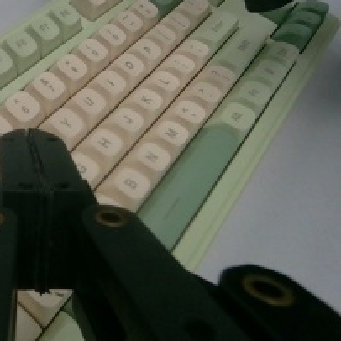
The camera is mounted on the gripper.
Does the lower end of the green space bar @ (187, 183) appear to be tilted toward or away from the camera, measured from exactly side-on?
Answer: Toward
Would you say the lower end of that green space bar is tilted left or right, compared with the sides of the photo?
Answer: Left
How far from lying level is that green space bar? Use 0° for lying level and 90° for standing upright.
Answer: 1°
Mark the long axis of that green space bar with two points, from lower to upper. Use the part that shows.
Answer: (150, 237) and (225, 127)
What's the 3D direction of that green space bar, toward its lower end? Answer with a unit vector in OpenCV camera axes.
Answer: x=-0.41, y=0.61, z=-0.68
